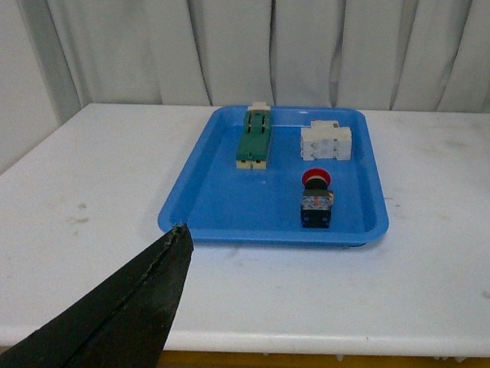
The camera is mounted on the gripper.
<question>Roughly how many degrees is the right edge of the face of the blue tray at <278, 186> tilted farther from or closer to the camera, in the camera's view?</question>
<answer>3 degrees closer</answer>
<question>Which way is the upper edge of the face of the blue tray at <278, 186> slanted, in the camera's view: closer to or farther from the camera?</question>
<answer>farther</answer>
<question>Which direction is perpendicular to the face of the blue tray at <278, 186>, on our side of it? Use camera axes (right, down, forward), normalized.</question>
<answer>(-0.08, -0.80, -0.60)</answer>
